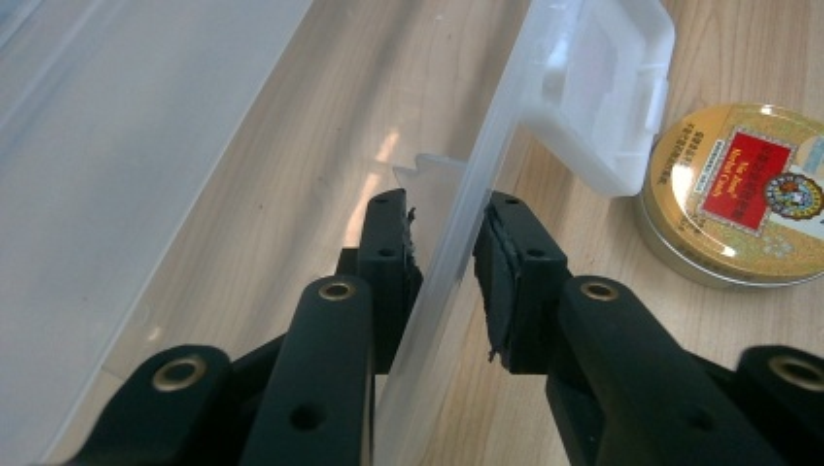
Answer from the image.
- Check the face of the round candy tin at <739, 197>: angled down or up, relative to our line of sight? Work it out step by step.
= Normal (right, down, forward): [-0.18, -0.35, -0.92]
Result: Up.
